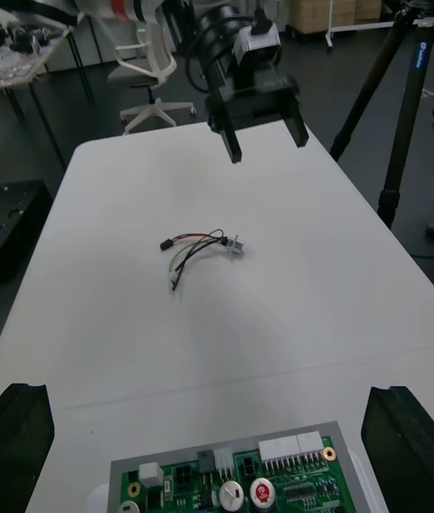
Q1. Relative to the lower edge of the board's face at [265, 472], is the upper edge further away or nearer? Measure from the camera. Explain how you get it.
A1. Normal (right, down, forward): [-0.05, -0.64, -0.77]
Result: further away

